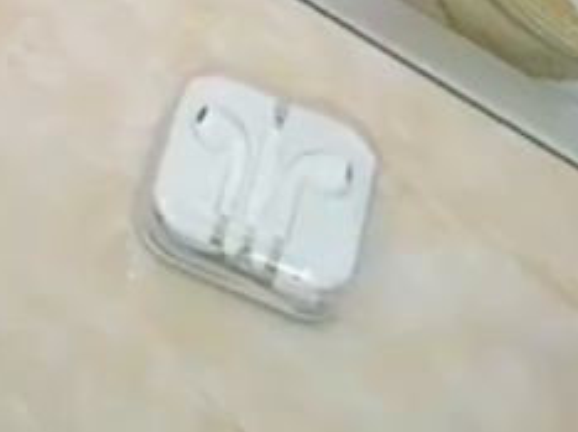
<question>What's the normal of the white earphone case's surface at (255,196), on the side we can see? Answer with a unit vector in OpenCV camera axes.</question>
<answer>x=0.23, y=-0.55, z=-0.80</answer>
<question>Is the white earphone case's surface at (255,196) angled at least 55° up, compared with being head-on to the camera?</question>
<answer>no</answer>
